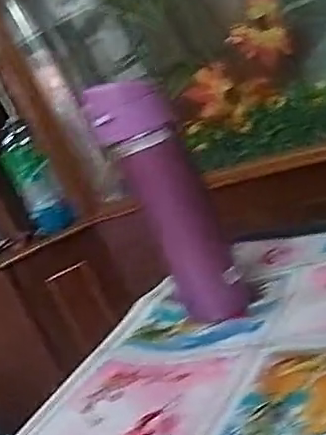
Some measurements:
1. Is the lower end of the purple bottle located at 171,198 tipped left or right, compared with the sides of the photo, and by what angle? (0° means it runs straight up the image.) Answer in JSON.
{"direction": "right", "degrees": 26}
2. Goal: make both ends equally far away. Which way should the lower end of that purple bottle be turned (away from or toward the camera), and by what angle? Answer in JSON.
{"turn": "toward", "degrees": 9}
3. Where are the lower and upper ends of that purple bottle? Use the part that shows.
228,323 and 107,78
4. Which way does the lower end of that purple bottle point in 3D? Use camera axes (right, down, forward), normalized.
[0.41, 0.89, 0.18]
